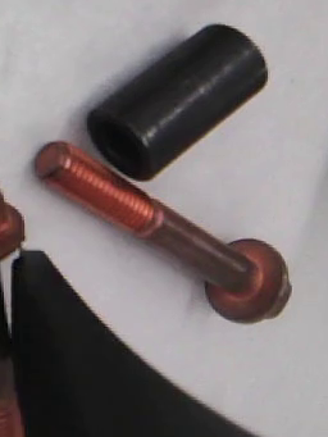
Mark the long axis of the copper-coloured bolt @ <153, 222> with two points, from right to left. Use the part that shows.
<285, 305> and <40, 151>

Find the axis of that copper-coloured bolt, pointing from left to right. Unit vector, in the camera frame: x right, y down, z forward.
(0.56, 0.37, 0.74)

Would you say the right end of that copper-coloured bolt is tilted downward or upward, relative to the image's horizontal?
Downward.

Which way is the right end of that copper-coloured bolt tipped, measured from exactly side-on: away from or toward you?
Away from me.

